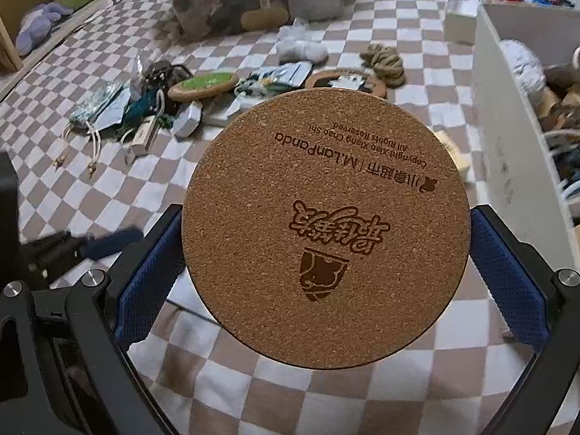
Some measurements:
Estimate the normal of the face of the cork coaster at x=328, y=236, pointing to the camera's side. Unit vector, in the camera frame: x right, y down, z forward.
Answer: [-0.05, -0.04, -1.00]
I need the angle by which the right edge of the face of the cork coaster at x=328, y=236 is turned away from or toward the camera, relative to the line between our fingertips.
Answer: away from the camera by 4 degrees
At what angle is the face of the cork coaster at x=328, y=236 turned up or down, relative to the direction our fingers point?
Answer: up by 35 degrees
